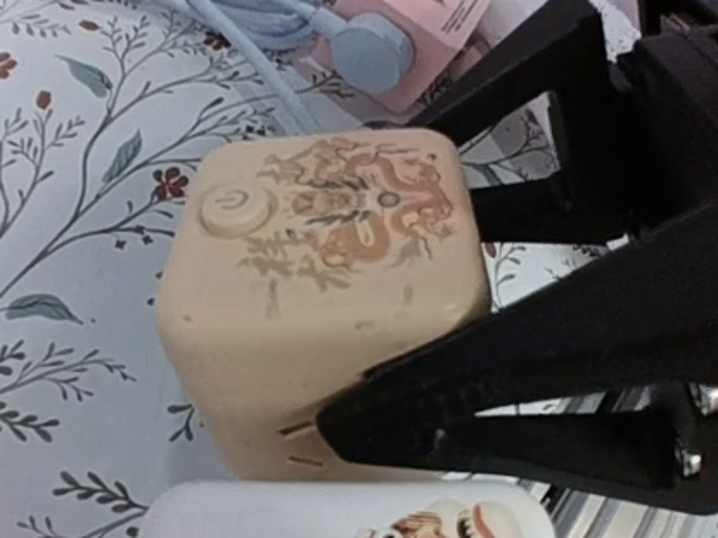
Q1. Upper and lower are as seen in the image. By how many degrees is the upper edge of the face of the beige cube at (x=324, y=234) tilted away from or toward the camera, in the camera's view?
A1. away by 49 deg

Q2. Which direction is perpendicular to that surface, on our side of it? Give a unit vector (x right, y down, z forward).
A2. (-0.05, -0.71, -0.71)

